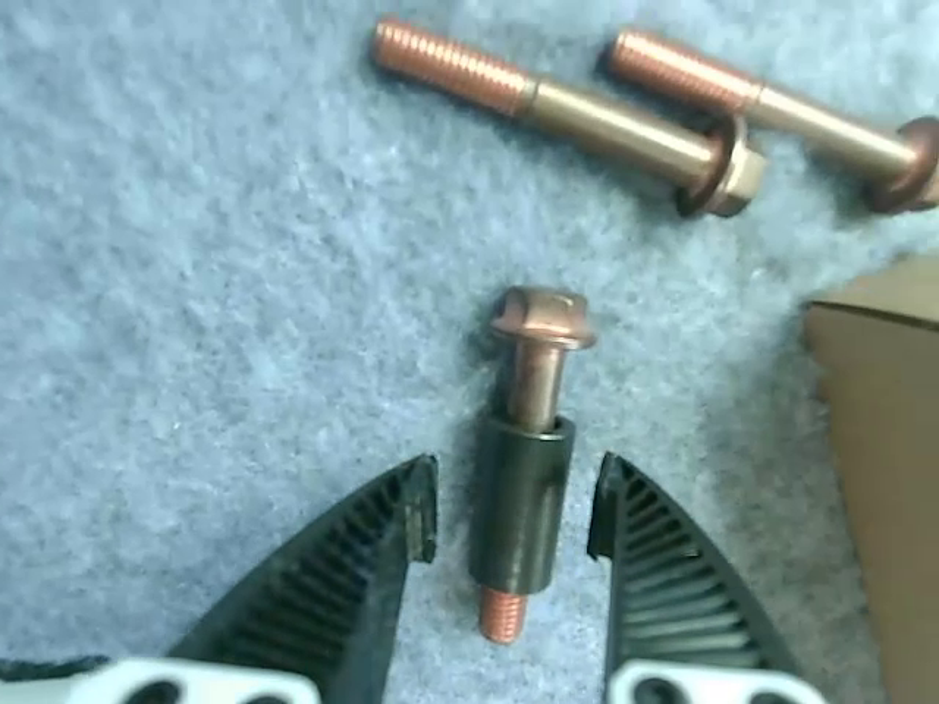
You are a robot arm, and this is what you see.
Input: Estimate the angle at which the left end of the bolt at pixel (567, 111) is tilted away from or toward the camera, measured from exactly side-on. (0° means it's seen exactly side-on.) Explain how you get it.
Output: Ends: left (374, 36); right (758, 186)
Axis, right to left (right, down, forward): [-0.94, -0.30, -0.15]
Result: Toward the camera by 11 degrees.
